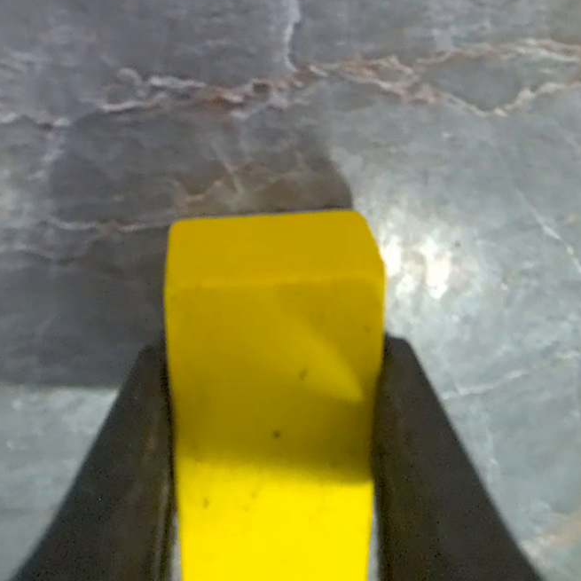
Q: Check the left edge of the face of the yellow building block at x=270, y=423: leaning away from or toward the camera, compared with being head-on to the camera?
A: toward
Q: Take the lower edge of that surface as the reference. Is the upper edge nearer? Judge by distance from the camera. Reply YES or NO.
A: YES
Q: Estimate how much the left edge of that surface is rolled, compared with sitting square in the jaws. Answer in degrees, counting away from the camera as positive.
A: -5
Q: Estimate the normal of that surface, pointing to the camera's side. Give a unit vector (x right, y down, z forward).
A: [0.14, 0.57, -0.81]
